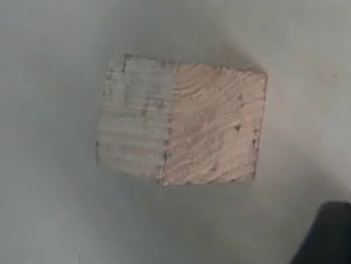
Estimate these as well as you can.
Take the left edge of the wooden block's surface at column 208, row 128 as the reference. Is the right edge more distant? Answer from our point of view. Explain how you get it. Normal (right, down, forward): x=0.57, y=0.13, z=-0.81
Result: yes
